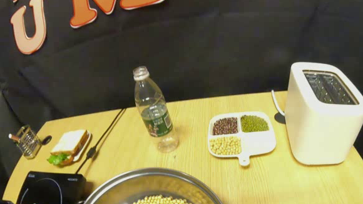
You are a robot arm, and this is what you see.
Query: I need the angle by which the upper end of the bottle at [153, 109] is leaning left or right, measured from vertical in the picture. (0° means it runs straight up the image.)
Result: Left by 23 degrees
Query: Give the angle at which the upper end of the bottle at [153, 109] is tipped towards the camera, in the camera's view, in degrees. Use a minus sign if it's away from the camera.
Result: 22
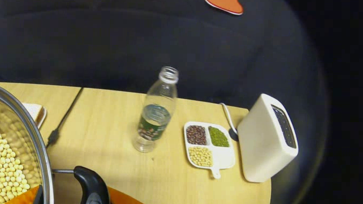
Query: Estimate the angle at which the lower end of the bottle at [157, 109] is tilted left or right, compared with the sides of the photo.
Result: Left by 21 degrees
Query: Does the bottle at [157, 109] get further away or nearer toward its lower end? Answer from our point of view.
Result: Further away
